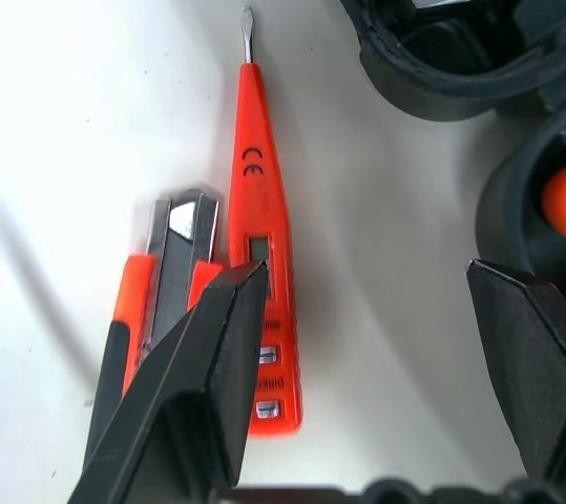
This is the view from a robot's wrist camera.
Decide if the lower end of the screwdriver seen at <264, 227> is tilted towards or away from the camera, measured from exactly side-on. Towards.
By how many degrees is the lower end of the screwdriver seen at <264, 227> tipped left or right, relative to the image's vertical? 7 degrees right.
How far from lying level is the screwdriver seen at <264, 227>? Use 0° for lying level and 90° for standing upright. 4 degrees.
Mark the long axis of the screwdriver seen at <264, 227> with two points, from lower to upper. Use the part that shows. <291, 432> and <237, 6>
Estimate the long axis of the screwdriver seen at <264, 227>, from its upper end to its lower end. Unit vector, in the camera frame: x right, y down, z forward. (0.13, 0.99, -0.08)
